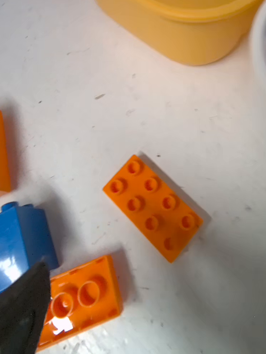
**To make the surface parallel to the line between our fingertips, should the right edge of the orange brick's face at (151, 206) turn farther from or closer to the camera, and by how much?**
turn it 3 deg farther from the camera

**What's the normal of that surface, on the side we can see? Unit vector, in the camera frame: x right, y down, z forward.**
x=-0.18, y=-0.21, z=-0.96

